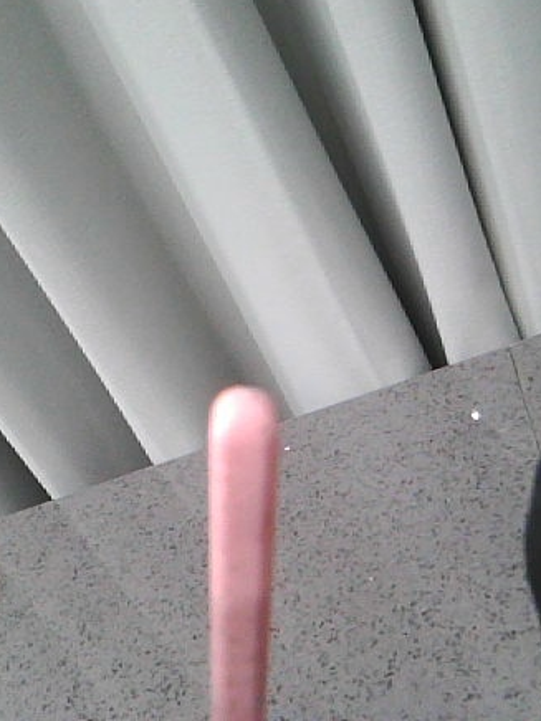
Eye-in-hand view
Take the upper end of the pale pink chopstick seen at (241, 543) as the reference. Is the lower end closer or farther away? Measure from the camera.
Farther away.

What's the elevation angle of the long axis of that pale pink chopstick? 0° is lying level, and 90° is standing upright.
63°.

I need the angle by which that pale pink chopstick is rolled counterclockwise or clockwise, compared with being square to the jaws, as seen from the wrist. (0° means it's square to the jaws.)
Clockwise by 2°.

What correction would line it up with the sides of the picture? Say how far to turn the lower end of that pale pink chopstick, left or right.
0°.

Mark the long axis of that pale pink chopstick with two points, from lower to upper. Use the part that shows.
(242, 720) and (240, 387)

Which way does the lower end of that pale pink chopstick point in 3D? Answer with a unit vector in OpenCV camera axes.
[-0.01, 0.85, 0.53]

